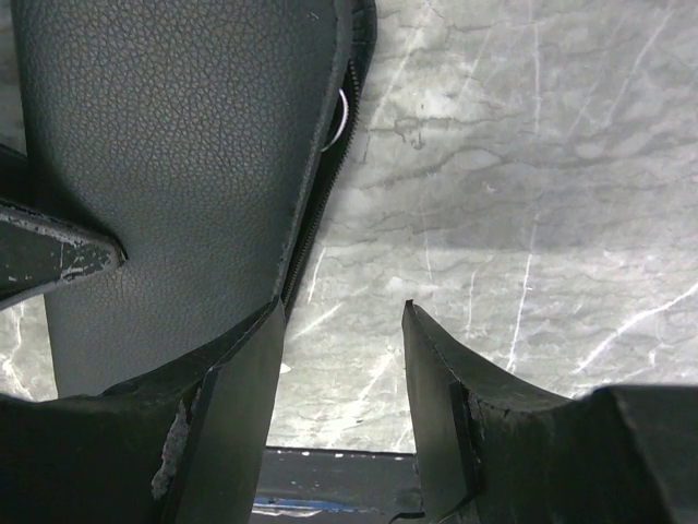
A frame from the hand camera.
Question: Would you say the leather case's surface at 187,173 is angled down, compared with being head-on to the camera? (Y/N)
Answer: Y

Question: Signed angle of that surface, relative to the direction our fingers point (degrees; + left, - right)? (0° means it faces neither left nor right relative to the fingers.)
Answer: 3

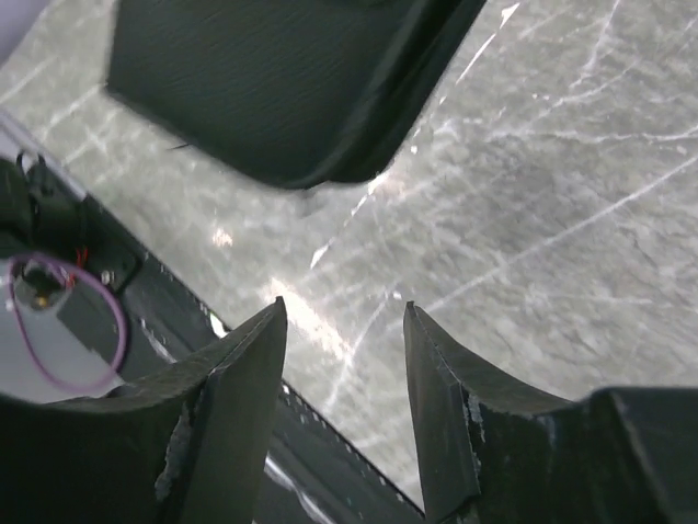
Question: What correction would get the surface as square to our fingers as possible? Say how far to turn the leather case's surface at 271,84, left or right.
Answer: Turn it 12° right

